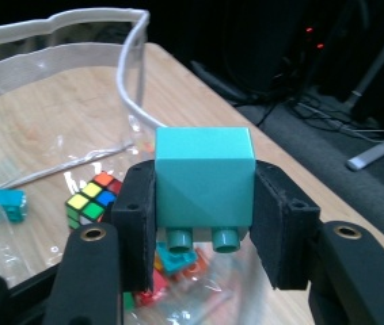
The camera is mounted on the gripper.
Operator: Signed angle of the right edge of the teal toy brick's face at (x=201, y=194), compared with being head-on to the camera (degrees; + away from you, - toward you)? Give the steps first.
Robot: Normal (right, down, forward): [0.05, 0.06, -1.00]
Result: 5
